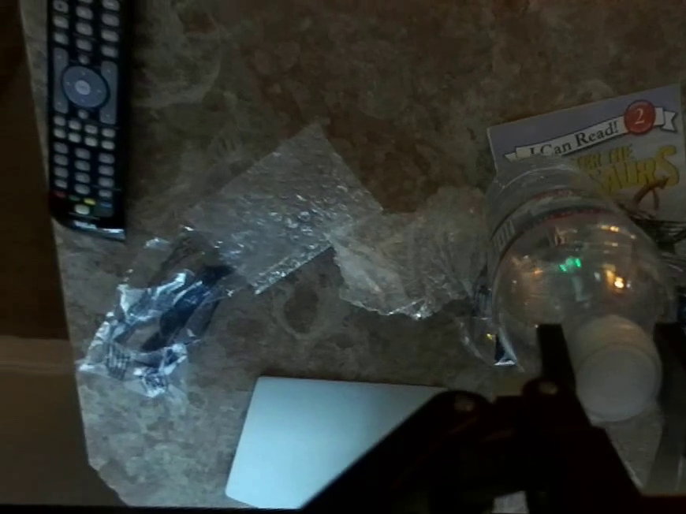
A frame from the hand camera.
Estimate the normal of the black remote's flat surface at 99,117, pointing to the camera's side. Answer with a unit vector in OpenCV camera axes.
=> [-0.15, 0.33, -0.93]
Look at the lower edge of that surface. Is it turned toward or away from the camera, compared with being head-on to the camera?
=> away
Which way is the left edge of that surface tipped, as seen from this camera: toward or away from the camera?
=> away
